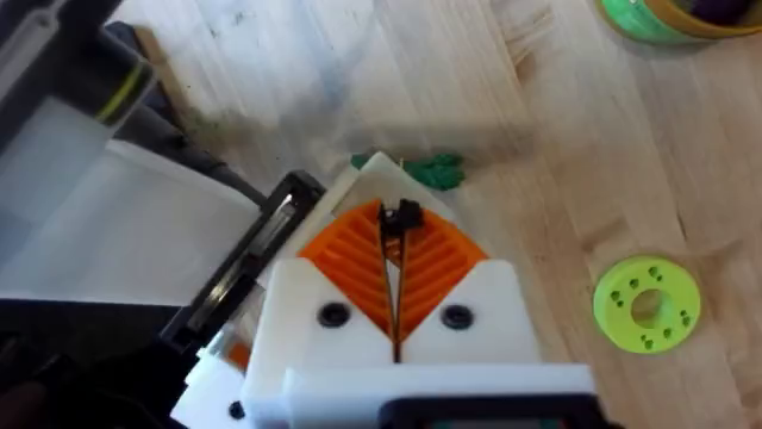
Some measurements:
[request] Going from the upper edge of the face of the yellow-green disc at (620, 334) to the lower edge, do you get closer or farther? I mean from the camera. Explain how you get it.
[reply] Normal (right, down, forward): x=-0.01, y=0.10, z=-0.99
Result: farther
